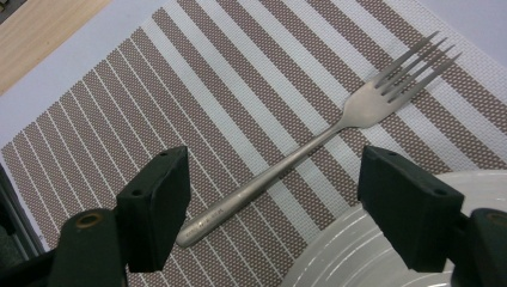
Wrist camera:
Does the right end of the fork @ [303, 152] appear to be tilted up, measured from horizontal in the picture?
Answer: yes
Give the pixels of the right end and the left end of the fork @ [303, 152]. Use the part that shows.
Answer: [451, 45] and [177, 243]
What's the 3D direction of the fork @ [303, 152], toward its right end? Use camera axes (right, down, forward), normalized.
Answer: [0.81, -0.59, -0.04]
